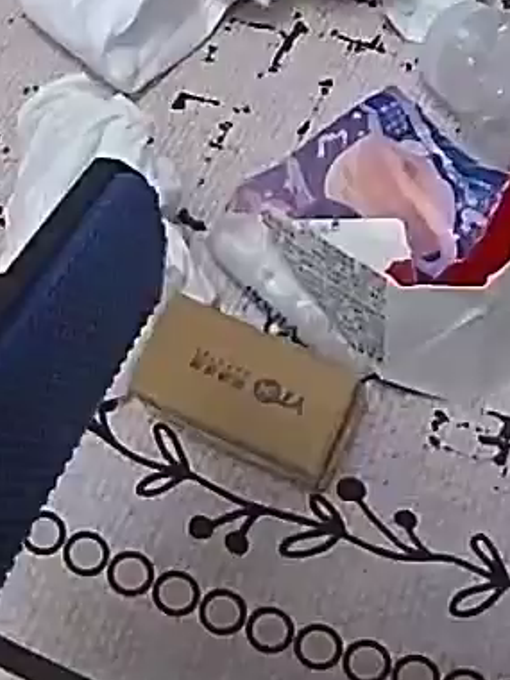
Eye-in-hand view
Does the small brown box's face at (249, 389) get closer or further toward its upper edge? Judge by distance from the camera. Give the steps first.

Normal (right, down, forward): x=-0.07, y=-0.27, z=-0.96
Result: further

